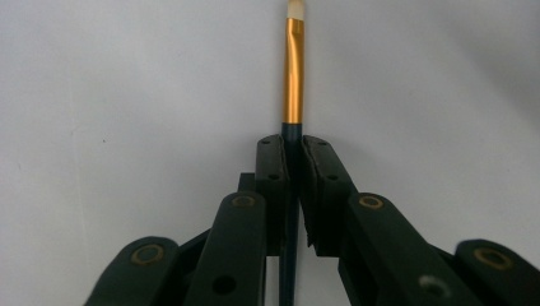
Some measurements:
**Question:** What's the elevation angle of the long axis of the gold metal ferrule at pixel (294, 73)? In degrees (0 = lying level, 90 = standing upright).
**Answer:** 0°

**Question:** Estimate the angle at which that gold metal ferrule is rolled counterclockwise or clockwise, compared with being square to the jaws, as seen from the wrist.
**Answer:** Clockwise by 1°

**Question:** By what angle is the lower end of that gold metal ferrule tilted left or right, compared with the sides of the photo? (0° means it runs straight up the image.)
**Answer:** Left by 2°

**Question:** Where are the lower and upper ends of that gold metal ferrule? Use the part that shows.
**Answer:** (292, 122) and (296, 18)

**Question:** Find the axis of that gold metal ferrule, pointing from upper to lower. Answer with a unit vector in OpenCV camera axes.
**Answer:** x=-0.02, y=0.98, z=0.17

